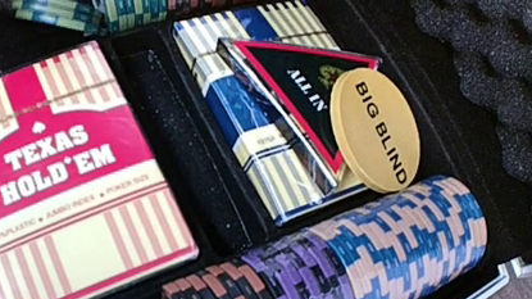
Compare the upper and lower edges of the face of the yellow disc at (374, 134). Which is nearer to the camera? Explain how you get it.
Normal (right, down, forward): (0.50, -0.25, -0.83)
Result: the lower edge
